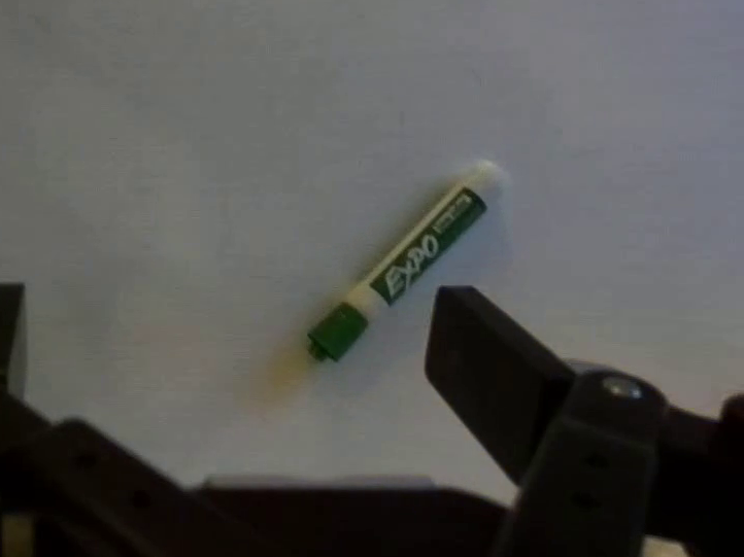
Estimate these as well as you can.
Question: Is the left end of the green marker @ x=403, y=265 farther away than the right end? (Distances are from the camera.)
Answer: no

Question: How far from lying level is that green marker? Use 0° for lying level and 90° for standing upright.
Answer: 1 degree

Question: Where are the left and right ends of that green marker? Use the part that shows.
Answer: x=313, y=355 and x=501, y=169

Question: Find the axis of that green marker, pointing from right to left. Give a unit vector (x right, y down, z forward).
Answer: [-0.67, 0.70, -0.23]

